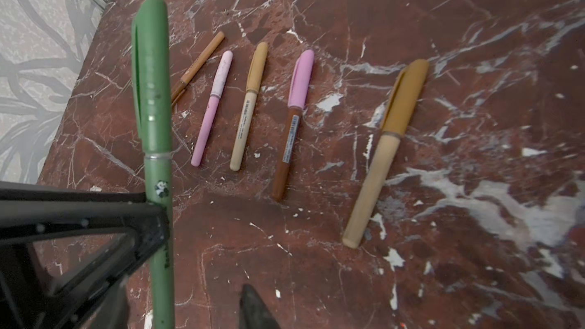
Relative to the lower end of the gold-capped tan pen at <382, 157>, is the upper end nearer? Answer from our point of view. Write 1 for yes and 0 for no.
0
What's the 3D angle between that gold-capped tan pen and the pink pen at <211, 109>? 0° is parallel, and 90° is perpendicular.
10°
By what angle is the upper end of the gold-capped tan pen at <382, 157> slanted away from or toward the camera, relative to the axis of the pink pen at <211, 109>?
0°
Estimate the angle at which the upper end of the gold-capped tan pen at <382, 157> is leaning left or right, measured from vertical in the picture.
20° right
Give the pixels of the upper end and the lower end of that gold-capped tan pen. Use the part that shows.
<419, 58> and <349, 247>
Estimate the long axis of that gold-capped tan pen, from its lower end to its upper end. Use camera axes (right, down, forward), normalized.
x=0.38, y=-0.90, z=0.20
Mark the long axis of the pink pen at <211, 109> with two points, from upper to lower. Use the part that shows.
<228, 50> and <194, 166>
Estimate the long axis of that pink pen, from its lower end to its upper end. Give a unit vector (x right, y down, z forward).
x=0.22, y=-0.95, z=0.24
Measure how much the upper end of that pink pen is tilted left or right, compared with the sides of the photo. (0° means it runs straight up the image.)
16° right
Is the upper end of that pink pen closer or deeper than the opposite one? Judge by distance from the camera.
Deeper
